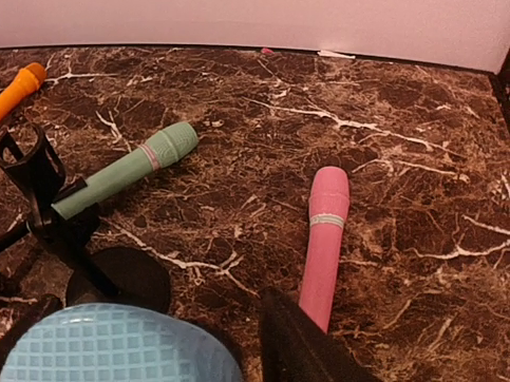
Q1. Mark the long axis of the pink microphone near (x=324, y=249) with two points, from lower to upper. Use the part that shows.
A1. (x=310, y=330) and (x=332, y=167)

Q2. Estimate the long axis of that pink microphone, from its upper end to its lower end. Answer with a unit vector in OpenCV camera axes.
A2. [-0.17, 0.90, -0.39]

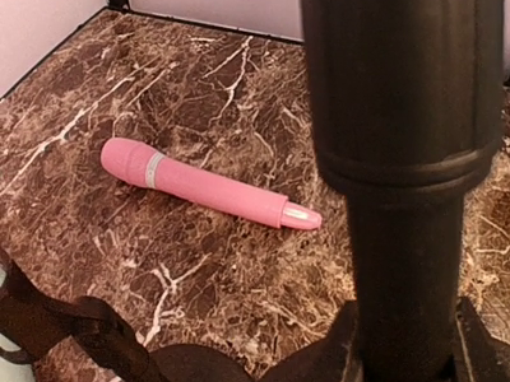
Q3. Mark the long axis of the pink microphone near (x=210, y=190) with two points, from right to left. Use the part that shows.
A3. (x=320, y=223) and (x=102, y=149)

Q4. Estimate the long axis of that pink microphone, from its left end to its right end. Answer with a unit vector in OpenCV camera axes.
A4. [0.94, 0.28, -0.21]

